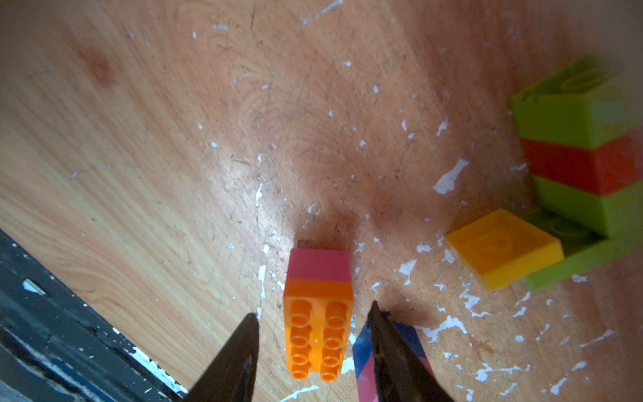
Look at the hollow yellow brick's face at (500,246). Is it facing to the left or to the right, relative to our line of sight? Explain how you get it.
Normal (right, down, forward): x=-0.51, y=-0.79, z=-0.35
Result: To the left
